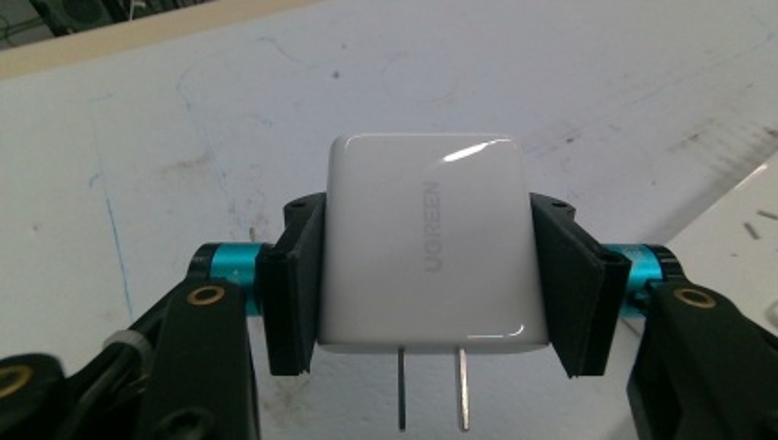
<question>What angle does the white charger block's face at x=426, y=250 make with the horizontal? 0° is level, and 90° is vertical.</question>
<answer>14°</answer>
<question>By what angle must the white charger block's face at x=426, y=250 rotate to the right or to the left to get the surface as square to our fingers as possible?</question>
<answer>Turn it 1° to the right</answer>
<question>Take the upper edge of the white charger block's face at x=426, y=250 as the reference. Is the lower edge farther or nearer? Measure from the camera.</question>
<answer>Nearer</answer>
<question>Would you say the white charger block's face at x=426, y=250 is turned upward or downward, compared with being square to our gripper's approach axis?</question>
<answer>Upward</answer>
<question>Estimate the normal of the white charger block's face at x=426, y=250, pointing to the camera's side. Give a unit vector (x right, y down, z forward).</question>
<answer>[-0.01, -0.36, -0.93]</answer>
